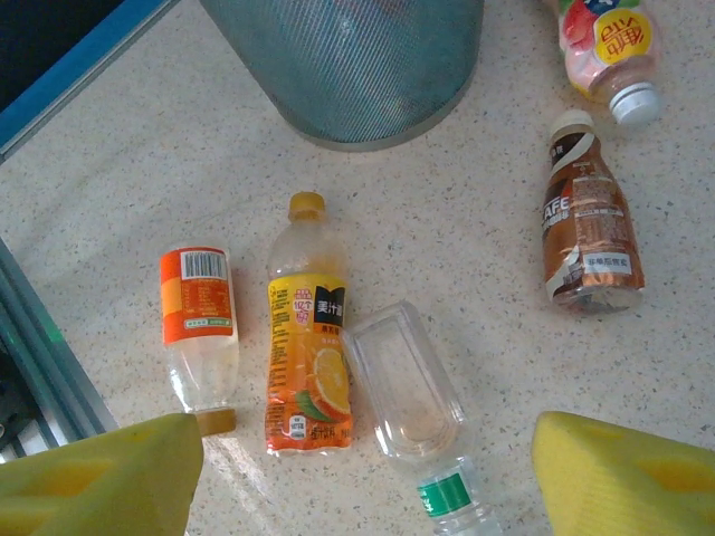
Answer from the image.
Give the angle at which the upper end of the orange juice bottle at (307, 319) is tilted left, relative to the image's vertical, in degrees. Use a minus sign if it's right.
1
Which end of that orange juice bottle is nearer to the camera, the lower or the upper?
The lower end.
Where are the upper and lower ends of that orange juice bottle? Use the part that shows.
(305, 192) and (309, 452)
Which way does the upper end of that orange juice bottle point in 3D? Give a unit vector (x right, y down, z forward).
[-0.06, -0.91, 0.42]
